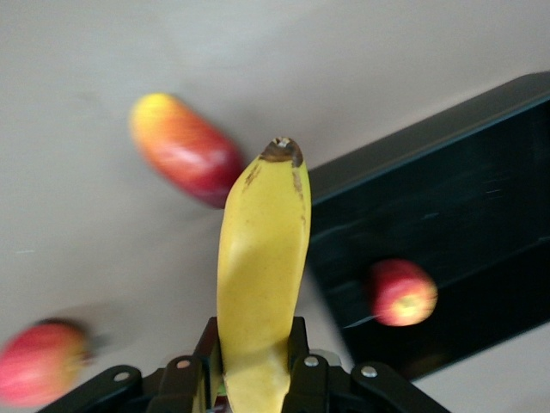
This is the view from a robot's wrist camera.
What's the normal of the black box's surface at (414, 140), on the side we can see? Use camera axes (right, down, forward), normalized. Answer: (-0.39, -0.88, -0.27)
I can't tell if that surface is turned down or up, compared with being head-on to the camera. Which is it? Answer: up
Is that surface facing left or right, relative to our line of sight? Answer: left
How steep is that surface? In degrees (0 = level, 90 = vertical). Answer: 84°
